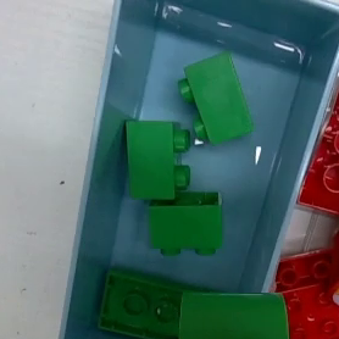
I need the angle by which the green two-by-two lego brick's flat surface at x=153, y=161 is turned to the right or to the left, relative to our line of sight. 7 deg left
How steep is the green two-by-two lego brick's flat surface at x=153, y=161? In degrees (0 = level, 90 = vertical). 1 deg
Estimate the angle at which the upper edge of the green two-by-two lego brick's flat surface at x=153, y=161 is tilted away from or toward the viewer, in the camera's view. 4 deg toward
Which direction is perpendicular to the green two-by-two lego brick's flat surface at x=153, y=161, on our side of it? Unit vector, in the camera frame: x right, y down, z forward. x=-0.09, y=0.09, z=-0.99
